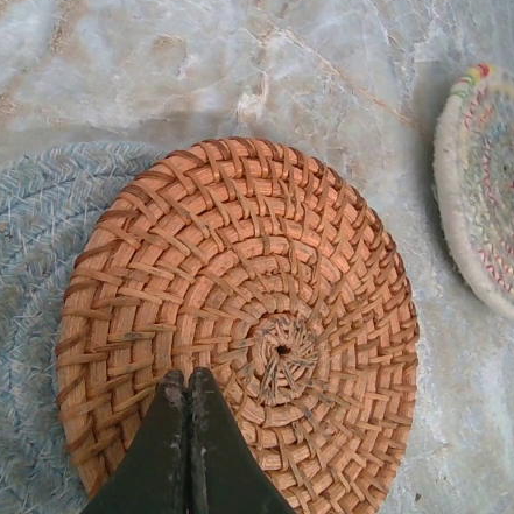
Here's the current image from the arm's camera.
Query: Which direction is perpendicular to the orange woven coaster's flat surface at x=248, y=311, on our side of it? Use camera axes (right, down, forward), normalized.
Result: [0.61, -0.06, -0.79]
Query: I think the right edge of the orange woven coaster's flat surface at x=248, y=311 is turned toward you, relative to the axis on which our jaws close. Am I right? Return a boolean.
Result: False
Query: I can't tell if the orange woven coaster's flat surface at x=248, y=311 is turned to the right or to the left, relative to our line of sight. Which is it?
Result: Right
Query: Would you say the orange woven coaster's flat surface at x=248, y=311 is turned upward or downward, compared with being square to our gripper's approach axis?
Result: Up
